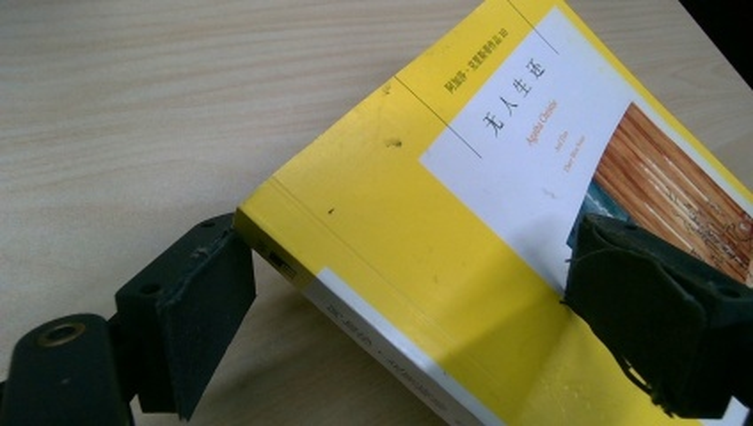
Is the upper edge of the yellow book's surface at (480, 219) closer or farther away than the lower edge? farther away
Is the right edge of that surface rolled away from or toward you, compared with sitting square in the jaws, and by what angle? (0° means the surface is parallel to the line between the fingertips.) 21 degrees away
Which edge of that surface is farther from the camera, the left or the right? right
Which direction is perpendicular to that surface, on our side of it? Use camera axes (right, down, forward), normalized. (0.36, -0.31, -0.88)
